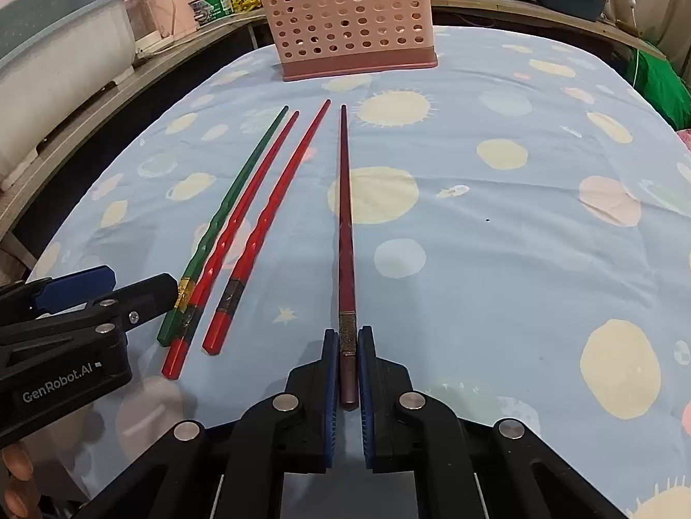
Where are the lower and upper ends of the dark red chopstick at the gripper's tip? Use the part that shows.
(349, 411) and (343, 105)
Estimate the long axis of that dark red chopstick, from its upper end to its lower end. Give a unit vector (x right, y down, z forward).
[0.02, 0.76, -0.66]
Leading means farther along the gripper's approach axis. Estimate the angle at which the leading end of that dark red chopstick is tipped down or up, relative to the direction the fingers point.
Up by 34°.
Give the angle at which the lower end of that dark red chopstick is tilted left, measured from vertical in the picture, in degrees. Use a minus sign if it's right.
-1
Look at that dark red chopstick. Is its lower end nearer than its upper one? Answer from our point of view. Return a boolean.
True
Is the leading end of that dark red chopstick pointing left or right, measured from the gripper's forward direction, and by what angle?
Left by 2°.
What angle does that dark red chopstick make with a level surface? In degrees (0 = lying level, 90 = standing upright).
3°.
